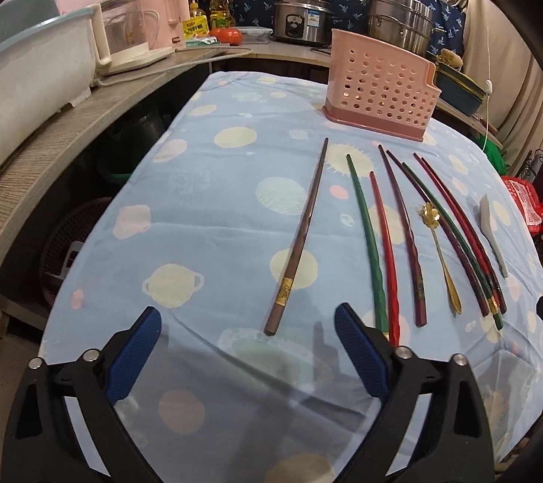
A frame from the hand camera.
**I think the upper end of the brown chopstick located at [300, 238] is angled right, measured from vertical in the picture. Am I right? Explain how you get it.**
Ends: upper [326, 138]; lower [267, 336]
Result: yes

